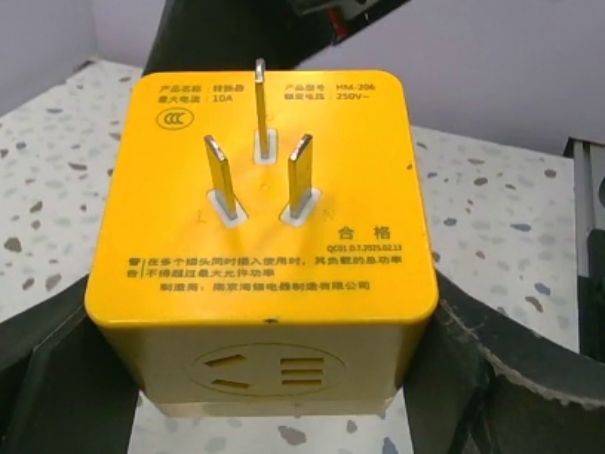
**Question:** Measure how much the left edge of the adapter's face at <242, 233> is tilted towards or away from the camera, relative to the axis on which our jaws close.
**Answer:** Away by 1 deg.

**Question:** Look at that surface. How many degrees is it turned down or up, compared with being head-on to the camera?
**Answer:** Up by 31 deg.

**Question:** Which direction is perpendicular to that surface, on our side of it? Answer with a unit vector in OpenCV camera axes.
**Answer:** (0.00, -0.52, -0.85)

